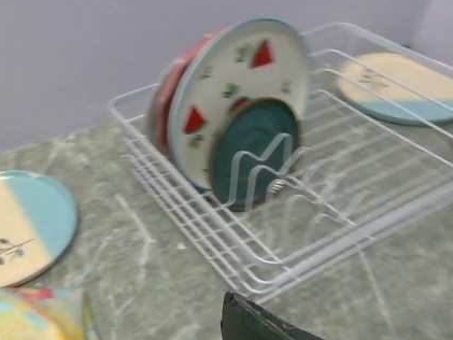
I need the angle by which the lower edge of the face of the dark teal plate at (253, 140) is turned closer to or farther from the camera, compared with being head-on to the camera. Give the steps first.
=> Normal (right, down, forward): [0.55, 0.17, -0.82]
Result: Farther from the camera by 8 degrees.
